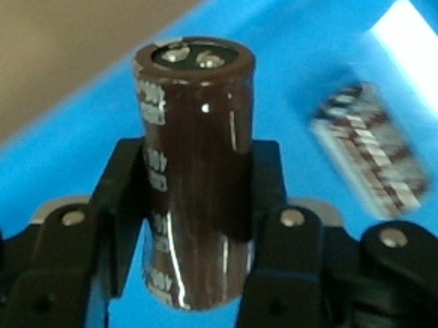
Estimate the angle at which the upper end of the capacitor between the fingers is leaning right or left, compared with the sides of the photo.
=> Left by 4°
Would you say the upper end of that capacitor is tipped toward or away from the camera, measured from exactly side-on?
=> Toward
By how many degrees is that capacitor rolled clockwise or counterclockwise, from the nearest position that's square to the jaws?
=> Counterclockwise by 2°
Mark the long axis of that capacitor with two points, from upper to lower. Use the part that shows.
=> column 189, row 36 and column 208, row 310
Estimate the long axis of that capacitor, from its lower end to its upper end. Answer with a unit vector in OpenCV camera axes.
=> (-0.06, -0.88, -0.48)
